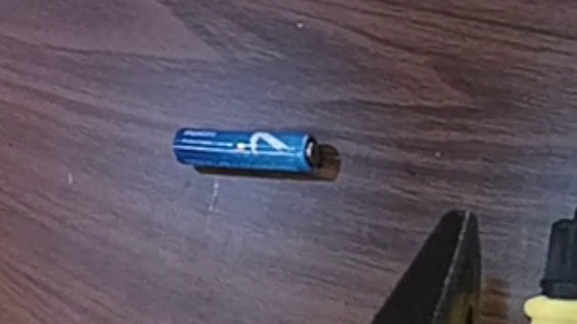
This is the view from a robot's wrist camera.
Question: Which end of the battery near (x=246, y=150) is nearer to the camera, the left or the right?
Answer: Right

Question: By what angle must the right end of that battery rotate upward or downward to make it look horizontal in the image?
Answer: Turn it 3° up

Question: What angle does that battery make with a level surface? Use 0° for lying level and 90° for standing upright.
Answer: 0°

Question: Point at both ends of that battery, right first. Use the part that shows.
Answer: (x=319, y=153) and (x=173, y=145)

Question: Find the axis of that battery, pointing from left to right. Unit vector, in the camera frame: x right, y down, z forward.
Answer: (0.90, 0.01, -0.44)

